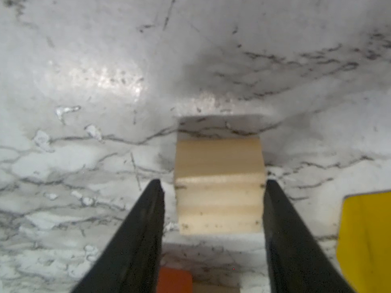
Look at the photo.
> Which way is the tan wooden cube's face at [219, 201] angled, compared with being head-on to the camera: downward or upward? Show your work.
Normal (right, down, forward): [-0.04, 0.66, -0.75]
Result: down
